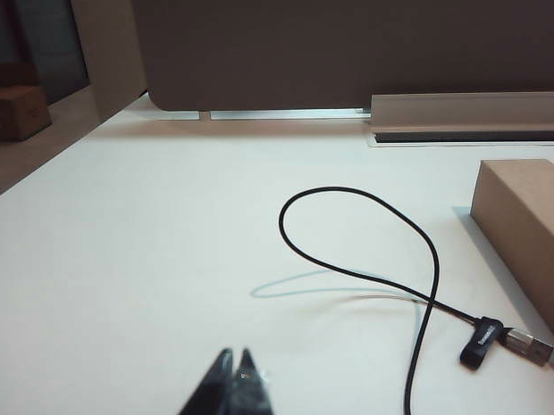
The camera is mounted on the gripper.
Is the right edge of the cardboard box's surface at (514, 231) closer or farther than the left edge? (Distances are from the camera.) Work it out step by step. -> Normal (right, down, forward): [-1.00, -0.01, 0.09]
Result: closer
